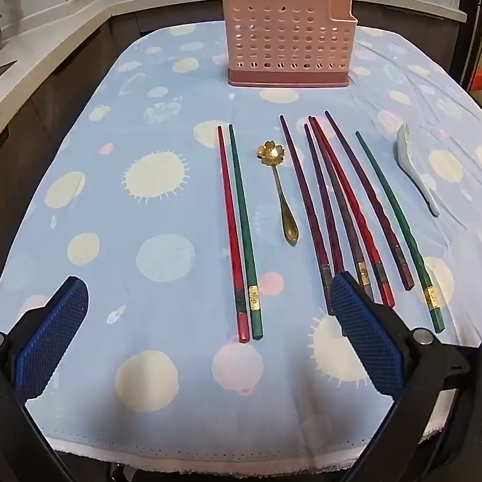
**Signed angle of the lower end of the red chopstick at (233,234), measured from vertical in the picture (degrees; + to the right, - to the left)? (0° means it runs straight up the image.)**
7

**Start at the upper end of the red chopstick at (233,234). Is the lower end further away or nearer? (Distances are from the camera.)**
nearer

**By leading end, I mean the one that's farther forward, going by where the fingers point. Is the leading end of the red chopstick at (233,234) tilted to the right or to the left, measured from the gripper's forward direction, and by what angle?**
to the left by 3 degrees

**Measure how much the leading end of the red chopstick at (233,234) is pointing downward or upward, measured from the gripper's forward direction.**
upward by 33 degrees

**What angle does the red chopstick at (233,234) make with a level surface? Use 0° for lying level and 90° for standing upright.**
0 degrees

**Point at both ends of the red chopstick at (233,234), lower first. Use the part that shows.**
(244,342) and (219,126)

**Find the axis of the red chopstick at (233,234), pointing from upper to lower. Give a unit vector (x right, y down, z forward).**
x=0.12, y=0.85, z=-0.52

